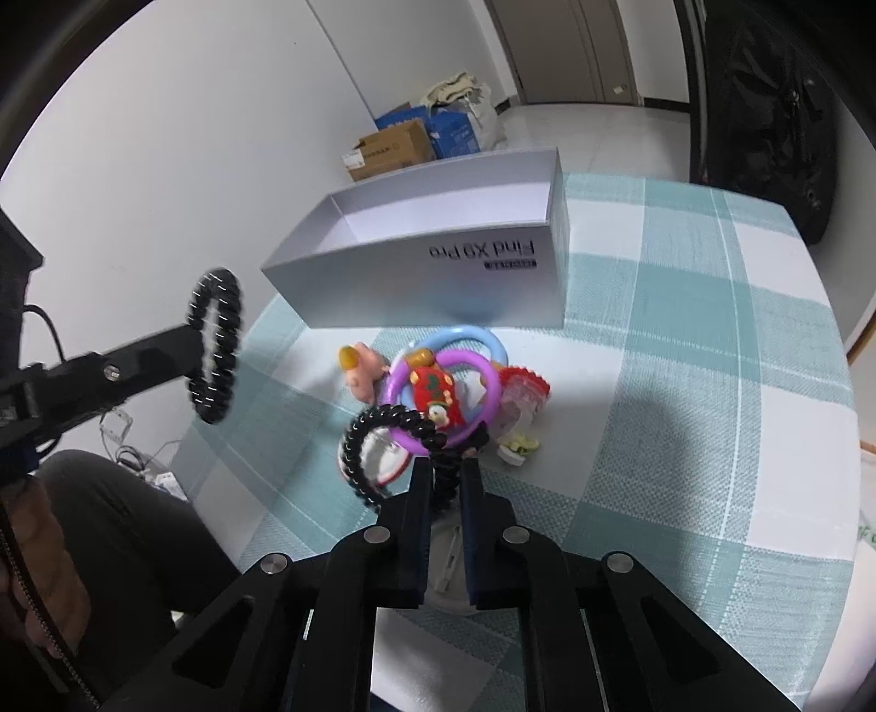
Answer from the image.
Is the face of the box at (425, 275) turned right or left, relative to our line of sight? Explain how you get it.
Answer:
Normal (right, down, forward): [-0.30, 0.80, -0.52]
Result: left
